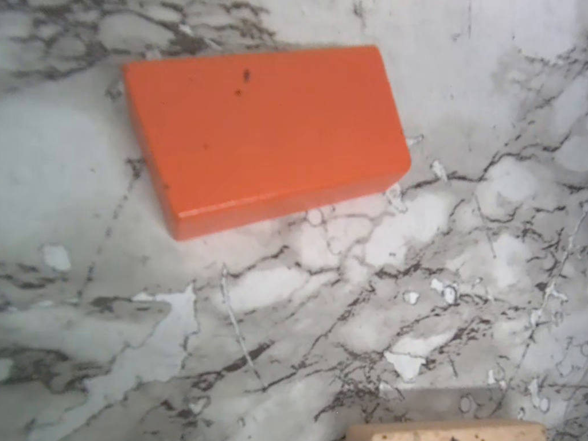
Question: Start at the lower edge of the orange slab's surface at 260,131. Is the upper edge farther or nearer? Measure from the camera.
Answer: Farther

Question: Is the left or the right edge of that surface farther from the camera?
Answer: Right

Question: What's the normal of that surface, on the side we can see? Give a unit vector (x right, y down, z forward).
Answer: x=0.30, y=-0.33, z=-0.90

